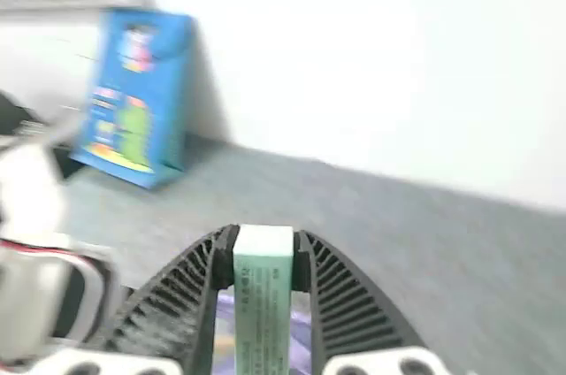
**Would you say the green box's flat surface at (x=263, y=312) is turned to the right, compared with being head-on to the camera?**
no

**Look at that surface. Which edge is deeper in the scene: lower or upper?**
the lower edge

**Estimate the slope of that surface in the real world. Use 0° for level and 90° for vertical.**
73°

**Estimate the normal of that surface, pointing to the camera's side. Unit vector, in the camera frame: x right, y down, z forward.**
x=-0.10, y=0.37, z=-0.92

